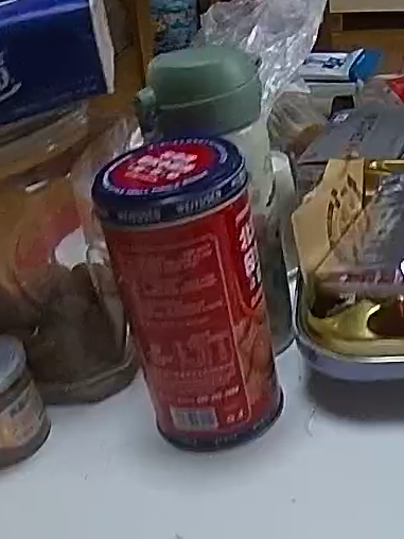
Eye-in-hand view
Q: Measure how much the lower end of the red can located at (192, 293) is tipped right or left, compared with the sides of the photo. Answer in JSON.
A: {"direction": "right", "degrees": 10}
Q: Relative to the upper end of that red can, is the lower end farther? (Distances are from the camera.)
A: Yes.
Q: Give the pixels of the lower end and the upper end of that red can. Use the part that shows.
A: (222, 446) and (166, 140)
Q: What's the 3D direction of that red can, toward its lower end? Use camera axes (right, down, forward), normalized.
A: (0.16, 0.87, 0.47)
